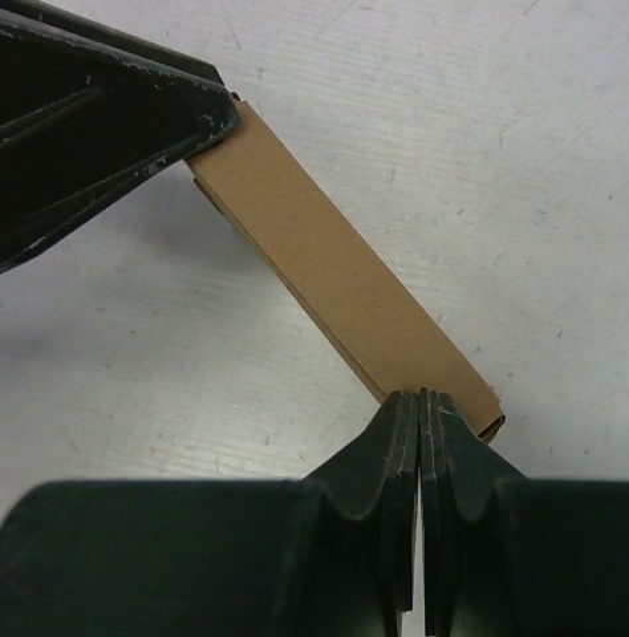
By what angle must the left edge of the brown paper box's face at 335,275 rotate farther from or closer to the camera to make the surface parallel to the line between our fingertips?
turn it 7° farther from the camera

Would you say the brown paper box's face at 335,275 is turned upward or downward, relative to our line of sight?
up

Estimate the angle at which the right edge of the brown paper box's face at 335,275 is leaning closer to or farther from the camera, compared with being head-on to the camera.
2° closer

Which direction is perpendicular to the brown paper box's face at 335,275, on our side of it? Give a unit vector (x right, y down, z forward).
x=-0.07, y=-0.17, z=-0.98

